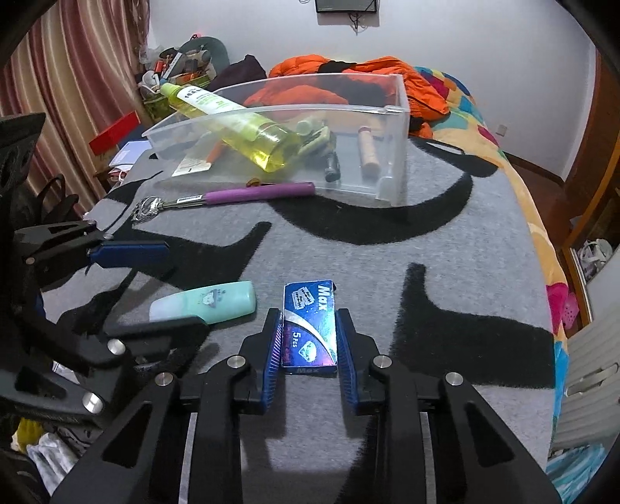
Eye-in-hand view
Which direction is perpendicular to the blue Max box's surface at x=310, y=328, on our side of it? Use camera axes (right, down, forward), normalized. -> x=-0.16, y=-0.56, z=-0.81
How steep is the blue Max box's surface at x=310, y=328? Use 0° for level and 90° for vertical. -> 5°
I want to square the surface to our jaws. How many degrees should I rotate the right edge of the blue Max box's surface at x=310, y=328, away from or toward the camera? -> Turn it 10° away from the camera
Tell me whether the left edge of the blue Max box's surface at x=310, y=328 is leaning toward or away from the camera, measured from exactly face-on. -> Away
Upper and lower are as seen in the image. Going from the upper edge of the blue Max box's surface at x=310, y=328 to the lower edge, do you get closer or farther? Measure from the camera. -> Closer
